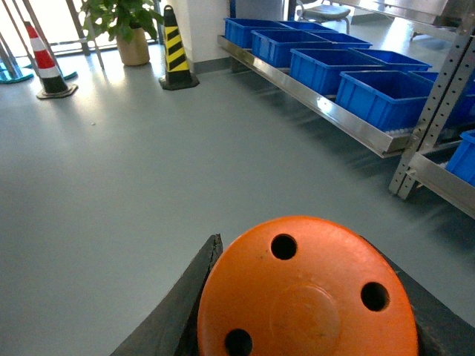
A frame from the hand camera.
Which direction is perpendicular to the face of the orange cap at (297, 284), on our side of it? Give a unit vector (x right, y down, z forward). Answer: [-0.10, -0.36, -0.93]
